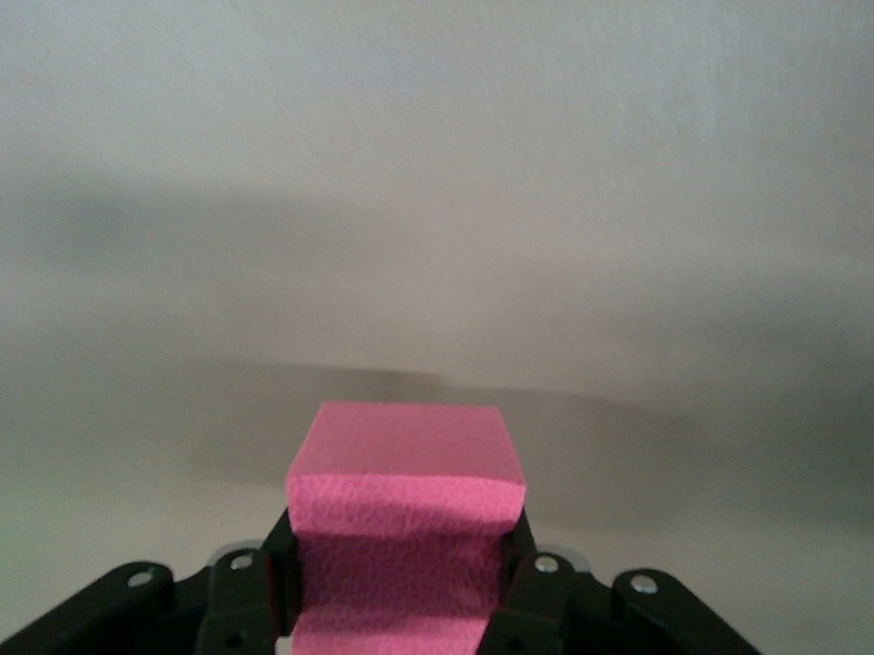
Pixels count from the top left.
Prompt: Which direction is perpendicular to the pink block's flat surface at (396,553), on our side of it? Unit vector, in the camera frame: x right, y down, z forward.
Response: (0.07, 0.21, -0.98)

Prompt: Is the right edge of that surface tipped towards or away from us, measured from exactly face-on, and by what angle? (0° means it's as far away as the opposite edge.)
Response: Away by 1°.

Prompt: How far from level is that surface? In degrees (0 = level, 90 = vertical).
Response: 10°.

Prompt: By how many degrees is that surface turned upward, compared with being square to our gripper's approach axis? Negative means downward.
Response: -8

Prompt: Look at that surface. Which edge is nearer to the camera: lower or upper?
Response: Upper.

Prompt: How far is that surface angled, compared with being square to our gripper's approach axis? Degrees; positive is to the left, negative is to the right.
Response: -5

